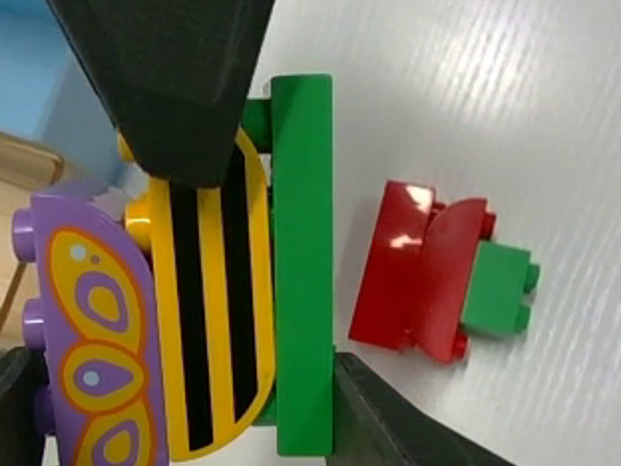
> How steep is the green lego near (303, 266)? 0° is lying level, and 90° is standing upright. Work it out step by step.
Ends: upper (302, 76); lower (303, 455)
Axis, lower to upper (right, down, forward): [0.00, -0.99, -0.11]
Up: [-0.16, -0.21, -0.96]
Result: 18 degrees
